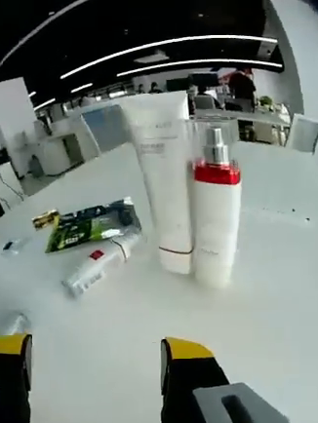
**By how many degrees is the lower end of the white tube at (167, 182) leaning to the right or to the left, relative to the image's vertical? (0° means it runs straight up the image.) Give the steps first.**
Ends: lower (178, 273); upper (145, 94)
Result: to the right by 10°

